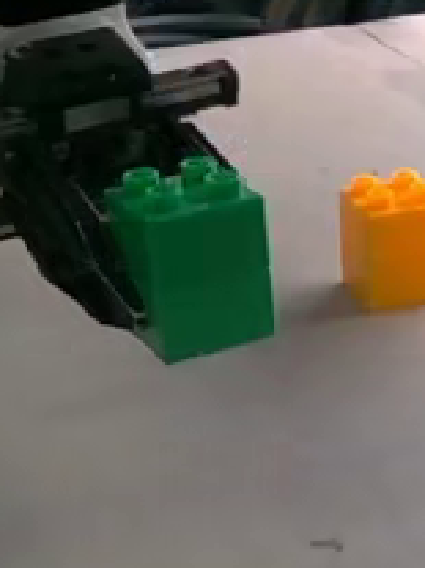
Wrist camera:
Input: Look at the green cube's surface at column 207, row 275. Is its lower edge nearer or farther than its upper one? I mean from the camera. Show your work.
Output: Normal (right, down, forward): x=0.22, y=0.33, z=-0.92
Result: farther
